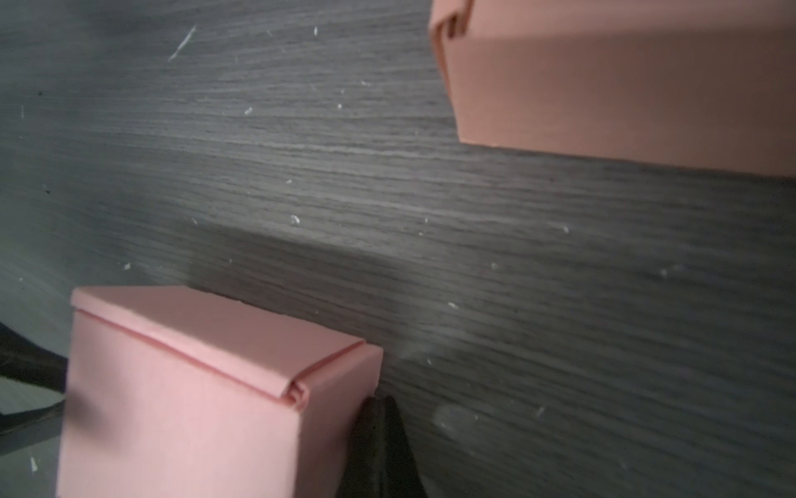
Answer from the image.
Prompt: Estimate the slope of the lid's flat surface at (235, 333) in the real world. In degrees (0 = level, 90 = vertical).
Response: 89°.

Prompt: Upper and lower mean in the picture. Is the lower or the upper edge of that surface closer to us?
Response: Lower.

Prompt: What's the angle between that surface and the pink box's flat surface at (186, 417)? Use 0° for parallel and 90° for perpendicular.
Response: 88°.

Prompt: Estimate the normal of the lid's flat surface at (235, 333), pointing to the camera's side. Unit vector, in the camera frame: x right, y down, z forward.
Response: (0.14, -0.99, 0.00)

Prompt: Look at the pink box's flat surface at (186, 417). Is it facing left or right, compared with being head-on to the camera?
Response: Left.

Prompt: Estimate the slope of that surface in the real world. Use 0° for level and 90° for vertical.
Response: 1°.

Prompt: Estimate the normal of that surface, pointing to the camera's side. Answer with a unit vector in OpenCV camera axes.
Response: (-0.31, -0.01, -0.95)

